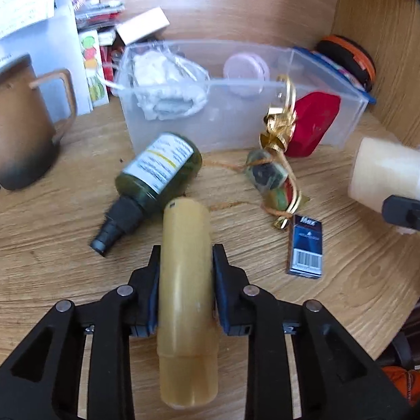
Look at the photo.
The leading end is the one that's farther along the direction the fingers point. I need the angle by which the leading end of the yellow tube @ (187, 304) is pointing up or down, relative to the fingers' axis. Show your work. Ends: upper (185, 196); lower (189, 409)
Axis, lower to upper (right, down, forward): (-0.08, -0.80, 0.59)
Fingers: (-0.10, -0.31, 0.94)
Result: 35° up.
